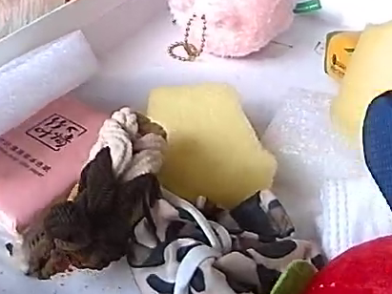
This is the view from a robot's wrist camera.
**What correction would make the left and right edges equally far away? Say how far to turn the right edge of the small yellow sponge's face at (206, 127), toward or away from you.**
Turn it 7 degrees toward me

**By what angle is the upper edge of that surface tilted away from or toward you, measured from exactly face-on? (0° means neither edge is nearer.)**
51 degrees away

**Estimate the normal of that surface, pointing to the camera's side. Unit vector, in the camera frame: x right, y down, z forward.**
[0.07, -0.75, -0.66]

